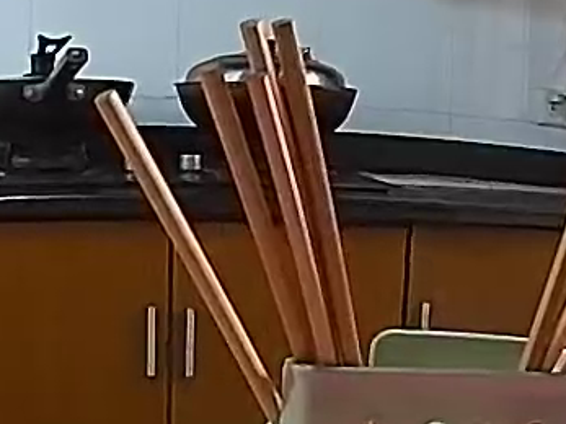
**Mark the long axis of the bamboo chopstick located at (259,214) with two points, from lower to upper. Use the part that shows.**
(306,356) and (209,73)

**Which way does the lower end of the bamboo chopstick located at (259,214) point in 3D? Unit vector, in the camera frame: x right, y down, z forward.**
(0.27, 0.86, 0.44)

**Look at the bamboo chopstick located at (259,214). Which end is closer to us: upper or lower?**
The upper end

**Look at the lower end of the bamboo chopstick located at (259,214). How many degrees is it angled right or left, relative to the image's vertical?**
Right by 19 deg

